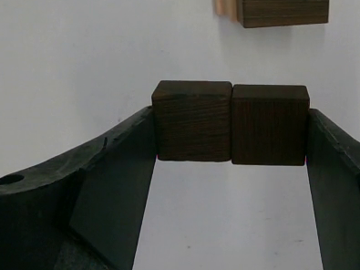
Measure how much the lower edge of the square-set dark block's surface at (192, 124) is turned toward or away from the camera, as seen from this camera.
29° away from the camera.
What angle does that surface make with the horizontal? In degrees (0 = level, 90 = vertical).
11°.
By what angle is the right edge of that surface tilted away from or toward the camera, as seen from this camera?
10° toward the camera.
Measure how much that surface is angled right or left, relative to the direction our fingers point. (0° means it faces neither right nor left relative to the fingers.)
1° left.
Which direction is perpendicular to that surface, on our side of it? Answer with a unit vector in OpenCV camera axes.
[-0.19, 0.50, -0.85]
